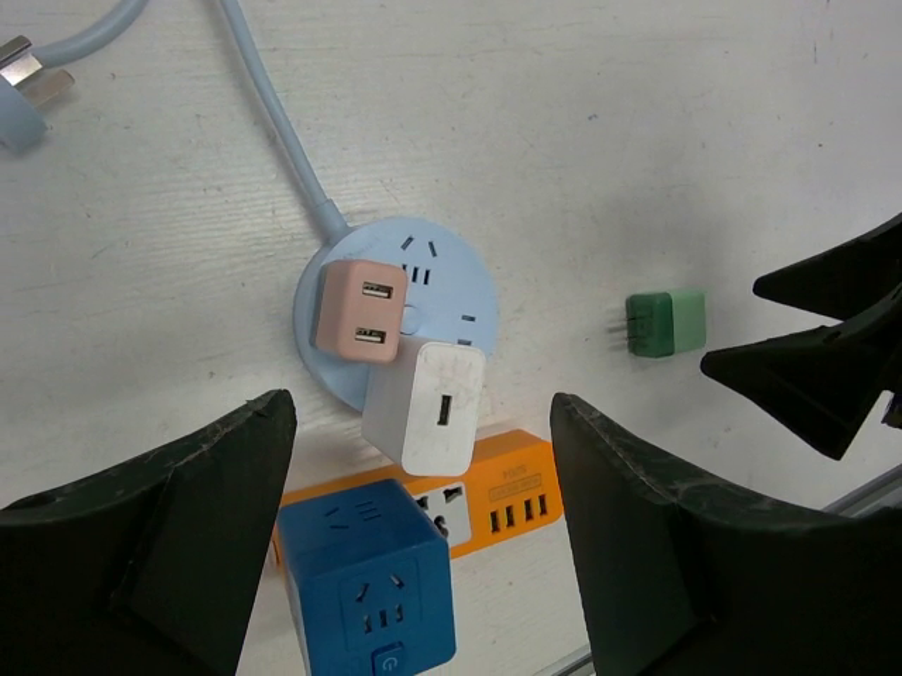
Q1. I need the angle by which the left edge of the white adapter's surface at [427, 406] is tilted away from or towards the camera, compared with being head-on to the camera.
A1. towards the camera by 24 degrees

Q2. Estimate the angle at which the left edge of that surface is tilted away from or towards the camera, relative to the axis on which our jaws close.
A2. towards the camera by 26 degrees

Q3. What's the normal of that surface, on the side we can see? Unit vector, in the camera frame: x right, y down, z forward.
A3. (0.44, 0.06, -0.90)

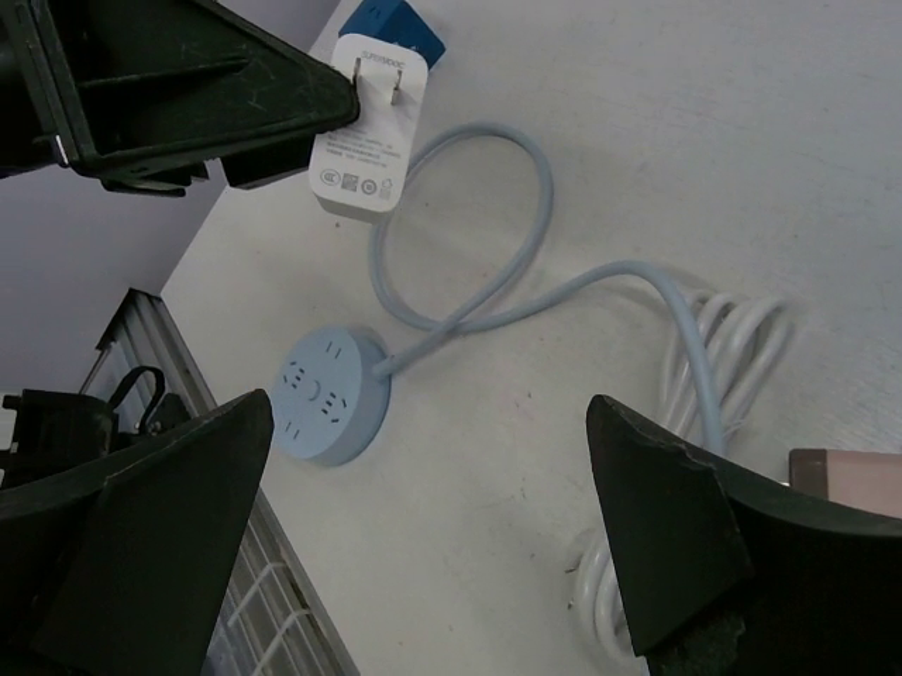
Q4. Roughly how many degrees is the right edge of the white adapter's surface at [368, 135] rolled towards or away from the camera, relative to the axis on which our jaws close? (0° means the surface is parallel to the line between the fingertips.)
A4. away from the camera by 6 degrees

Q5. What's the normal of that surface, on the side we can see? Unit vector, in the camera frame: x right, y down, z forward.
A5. (0.10, 0.13, -0.99)

